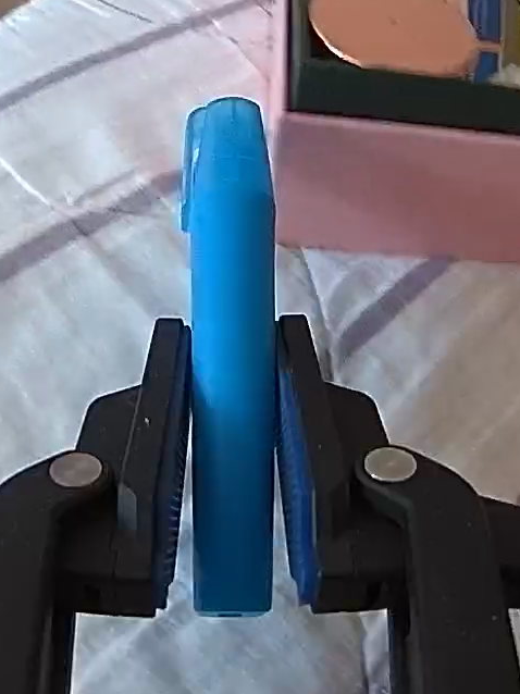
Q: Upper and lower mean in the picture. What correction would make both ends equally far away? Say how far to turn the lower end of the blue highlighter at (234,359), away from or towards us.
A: Turn it towards us by 4 degrees.
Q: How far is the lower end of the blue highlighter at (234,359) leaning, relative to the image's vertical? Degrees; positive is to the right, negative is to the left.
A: -1
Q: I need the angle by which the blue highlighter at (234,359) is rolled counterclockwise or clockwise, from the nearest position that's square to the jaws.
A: CW by 1 degree.
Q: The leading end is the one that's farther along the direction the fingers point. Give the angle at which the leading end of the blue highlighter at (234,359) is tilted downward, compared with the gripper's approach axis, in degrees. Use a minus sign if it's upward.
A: -62
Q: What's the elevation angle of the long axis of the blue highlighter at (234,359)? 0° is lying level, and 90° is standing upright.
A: 33 degrees.
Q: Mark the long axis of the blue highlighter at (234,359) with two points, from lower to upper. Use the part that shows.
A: (229,616) and (237,98)
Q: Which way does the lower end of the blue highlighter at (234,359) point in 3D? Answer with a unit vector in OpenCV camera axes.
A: [-0.01, 1.00, 0.04]
